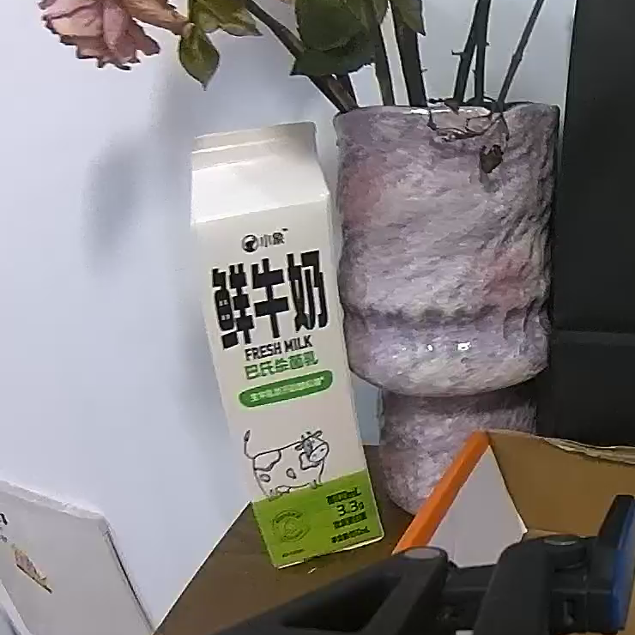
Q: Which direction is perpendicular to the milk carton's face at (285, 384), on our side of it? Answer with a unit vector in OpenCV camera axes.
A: (0.14, 0.26, -0.95)
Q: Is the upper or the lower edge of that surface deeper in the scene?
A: The lower edge.
